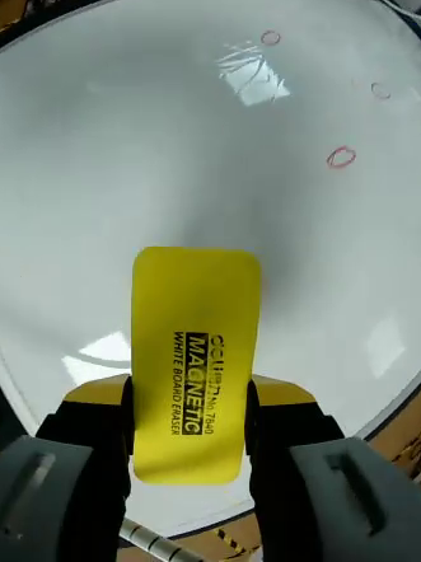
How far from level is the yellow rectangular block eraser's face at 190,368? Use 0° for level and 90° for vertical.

3°

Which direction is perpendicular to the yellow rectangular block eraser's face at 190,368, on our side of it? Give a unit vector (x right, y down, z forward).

(0.11, -0.02, -0.99)

